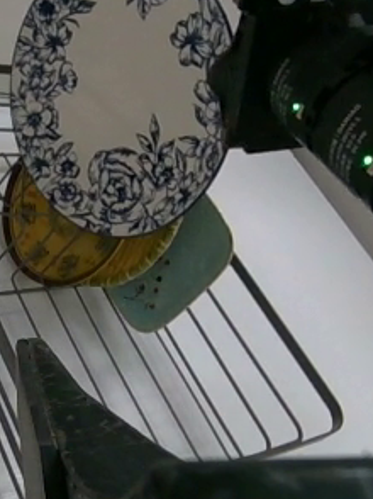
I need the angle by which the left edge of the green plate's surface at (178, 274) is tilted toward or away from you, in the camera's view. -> 39° away
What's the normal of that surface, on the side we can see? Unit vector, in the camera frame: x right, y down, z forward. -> x=-0.62, y=-0.02, z=-0.79
